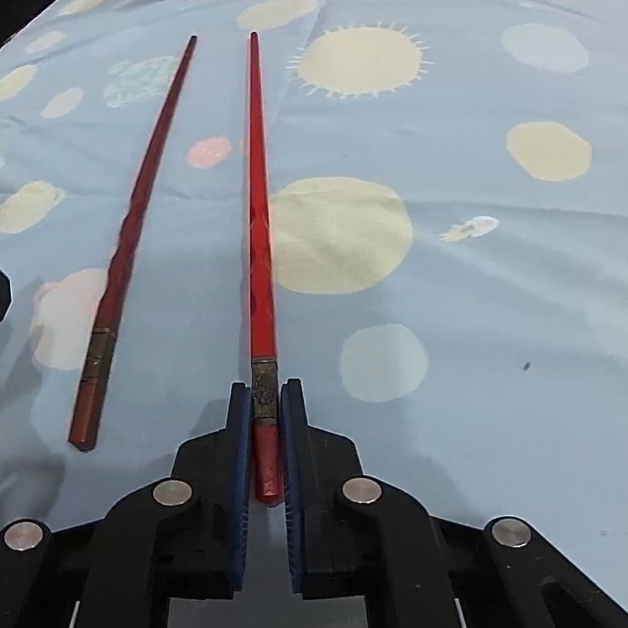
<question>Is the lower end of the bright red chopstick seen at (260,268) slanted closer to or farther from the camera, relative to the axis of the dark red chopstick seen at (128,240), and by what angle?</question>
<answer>closer by 2 degrees</answer>
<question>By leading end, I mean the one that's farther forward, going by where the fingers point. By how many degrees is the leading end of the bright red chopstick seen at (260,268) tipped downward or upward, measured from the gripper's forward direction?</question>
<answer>up by 39 degrees</answer>
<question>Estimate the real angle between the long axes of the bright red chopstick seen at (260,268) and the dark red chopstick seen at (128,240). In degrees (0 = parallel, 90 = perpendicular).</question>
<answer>5 degrees</answer>
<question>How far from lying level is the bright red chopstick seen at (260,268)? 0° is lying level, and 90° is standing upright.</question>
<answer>1 degree</answer>
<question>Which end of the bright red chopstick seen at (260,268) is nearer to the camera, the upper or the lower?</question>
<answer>lower</answer>
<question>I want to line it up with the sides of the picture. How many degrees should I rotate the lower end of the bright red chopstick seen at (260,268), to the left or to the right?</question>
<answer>turn it left by 2 degrees</answer>
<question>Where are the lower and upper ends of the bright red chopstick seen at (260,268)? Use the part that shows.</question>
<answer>(269,504) and (253,32)</answer>
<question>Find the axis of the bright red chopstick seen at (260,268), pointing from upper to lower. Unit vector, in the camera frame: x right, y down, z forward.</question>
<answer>x=0.09, y=0.85, z=-0.52</answer>
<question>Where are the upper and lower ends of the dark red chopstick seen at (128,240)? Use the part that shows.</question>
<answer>(194,35) and (81,450)</answer>
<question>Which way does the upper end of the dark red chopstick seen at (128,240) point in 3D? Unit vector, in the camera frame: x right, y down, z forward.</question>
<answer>x=-0.01, y=-0.86, z=0.50</answer>
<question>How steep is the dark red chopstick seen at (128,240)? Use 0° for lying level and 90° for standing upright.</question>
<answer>1 degree</answer>
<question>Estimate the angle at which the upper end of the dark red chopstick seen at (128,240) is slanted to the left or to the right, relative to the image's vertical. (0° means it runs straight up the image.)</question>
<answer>right by 15 degrees</answer>
